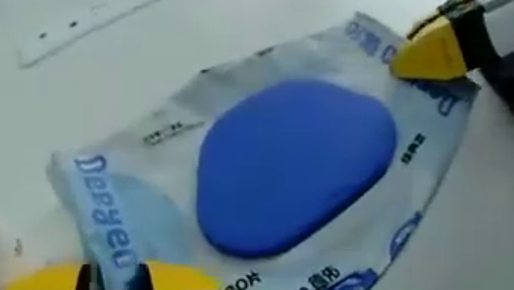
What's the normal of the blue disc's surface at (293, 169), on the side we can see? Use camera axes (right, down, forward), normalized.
(0.03, -0.57, -0.82)

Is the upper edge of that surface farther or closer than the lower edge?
farther

